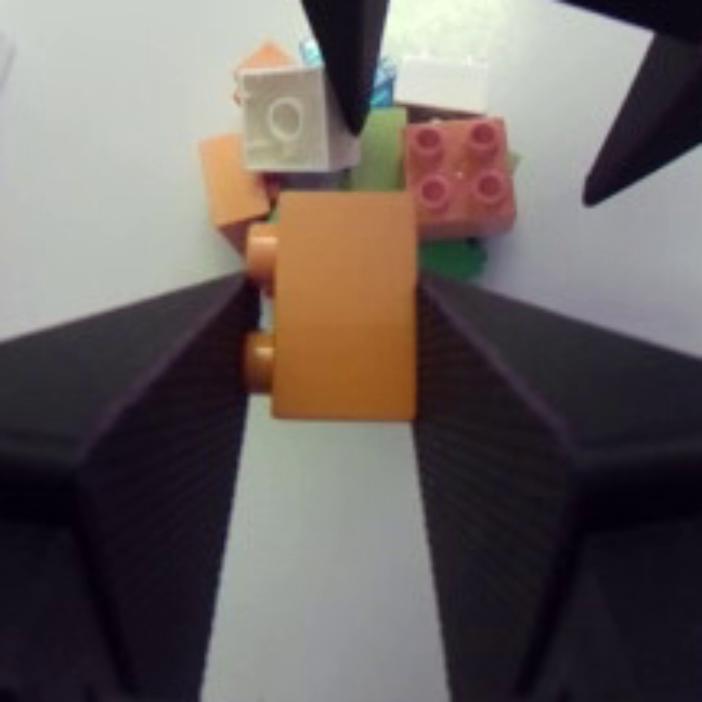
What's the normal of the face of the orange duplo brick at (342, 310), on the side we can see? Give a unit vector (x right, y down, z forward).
(0.00, -0.05, -1.00)
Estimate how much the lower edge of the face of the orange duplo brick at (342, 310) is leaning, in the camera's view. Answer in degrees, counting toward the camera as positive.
6
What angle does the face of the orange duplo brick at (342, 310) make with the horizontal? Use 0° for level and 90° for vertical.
7°
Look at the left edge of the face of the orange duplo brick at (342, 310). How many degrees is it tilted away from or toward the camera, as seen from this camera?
0°
